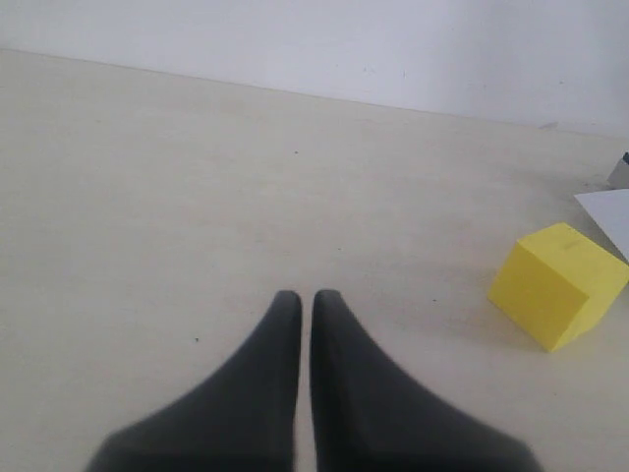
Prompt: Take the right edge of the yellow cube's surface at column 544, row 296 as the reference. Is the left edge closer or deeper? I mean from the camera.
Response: Deeper.

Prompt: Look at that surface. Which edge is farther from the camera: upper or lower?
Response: The lower edge.

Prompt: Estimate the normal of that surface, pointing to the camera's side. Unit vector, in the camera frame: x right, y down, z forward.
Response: (-0.83, 0.26, -0.49)

